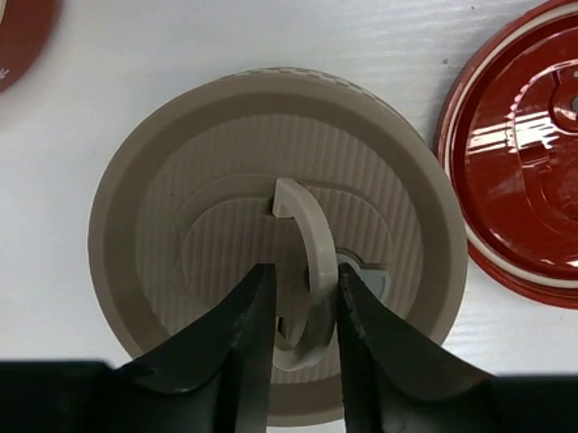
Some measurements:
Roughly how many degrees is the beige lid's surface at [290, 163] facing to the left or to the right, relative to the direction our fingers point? left by 3°
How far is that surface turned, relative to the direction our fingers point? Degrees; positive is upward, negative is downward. 36
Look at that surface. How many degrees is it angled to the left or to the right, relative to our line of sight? left by 4°
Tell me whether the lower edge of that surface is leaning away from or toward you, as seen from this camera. away
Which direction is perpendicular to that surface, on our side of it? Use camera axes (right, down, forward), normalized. [-0.07, 0.25, -0.97]
